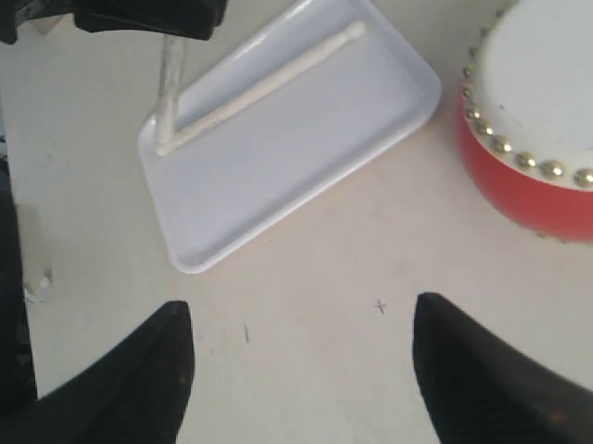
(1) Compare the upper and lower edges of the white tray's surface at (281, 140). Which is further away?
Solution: Upper
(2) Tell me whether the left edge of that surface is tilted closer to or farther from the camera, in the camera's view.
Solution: Farther
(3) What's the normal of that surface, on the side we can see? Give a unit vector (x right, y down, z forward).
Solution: x=-0.45, y=-0.30, z=-0.84
